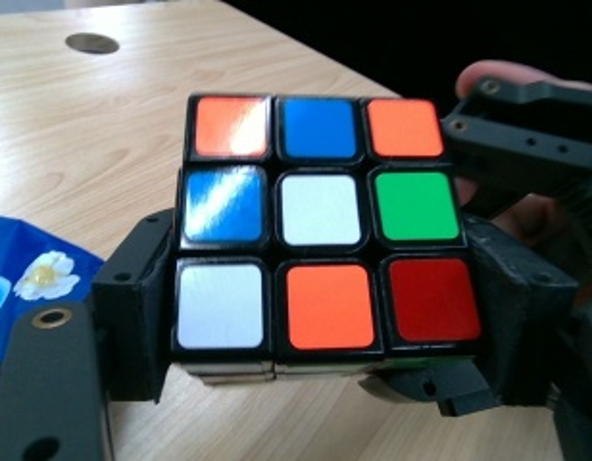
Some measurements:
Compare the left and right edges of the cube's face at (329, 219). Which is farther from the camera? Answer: Right
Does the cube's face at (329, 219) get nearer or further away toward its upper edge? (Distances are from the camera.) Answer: Further away
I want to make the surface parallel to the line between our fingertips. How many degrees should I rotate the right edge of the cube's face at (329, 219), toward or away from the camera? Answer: Turn it toward the camera by 1°
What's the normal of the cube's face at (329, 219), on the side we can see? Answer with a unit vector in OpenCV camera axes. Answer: [0.08, -0.36, -0.93]
